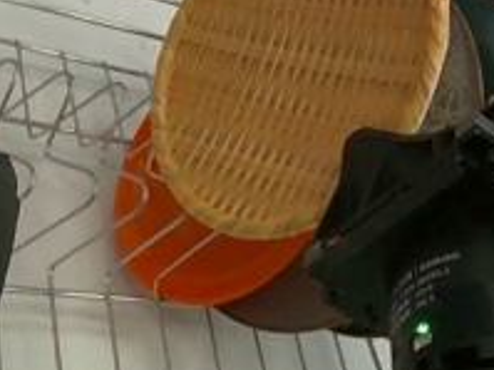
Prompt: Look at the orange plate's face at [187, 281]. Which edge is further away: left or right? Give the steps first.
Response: Normal (right, down, forward): x=-0.54, y=-0.37, z=-0.75
Result: left

